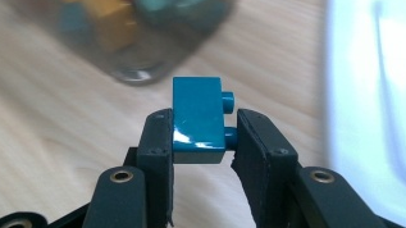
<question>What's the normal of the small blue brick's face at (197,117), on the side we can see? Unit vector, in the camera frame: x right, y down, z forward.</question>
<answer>x=0.02, y=-0.49, z=-0.87</answer>
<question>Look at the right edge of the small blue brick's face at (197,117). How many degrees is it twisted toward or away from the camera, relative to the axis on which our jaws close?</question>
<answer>3° toward</answer>
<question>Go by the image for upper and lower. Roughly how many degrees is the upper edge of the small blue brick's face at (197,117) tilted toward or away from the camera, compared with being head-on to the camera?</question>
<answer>28° away</answer>
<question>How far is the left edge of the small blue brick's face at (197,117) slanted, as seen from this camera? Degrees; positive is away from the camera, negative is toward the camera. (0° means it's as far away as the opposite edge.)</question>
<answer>-1</answer>
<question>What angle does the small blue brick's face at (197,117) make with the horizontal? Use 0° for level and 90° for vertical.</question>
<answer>2°</answer>
